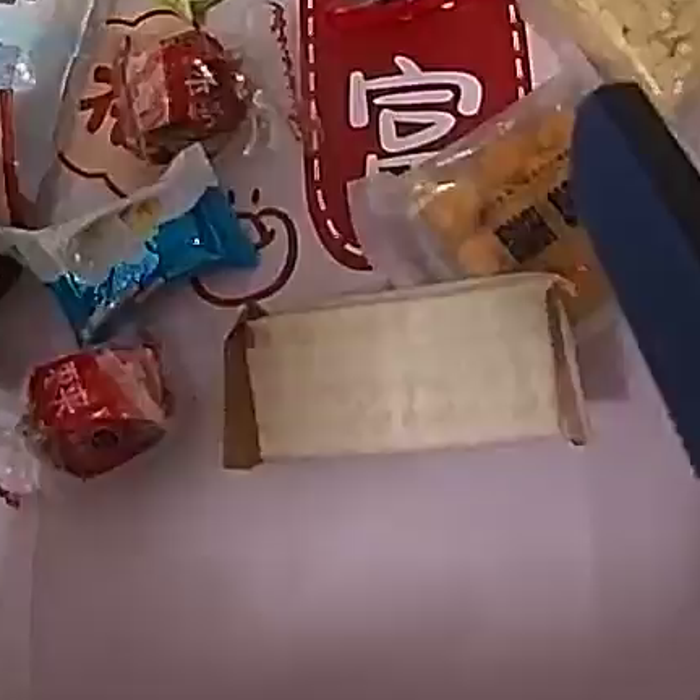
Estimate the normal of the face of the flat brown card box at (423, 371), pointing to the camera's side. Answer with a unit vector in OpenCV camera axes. (-0.41, 0.03, -0.91)
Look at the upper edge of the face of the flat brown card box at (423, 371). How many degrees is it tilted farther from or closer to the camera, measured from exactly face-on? Closer by 3°
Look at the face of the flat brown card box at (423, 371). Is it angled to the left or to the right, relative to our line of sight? Left
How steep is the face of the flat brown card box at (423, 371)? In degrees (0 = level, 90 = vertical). 25°
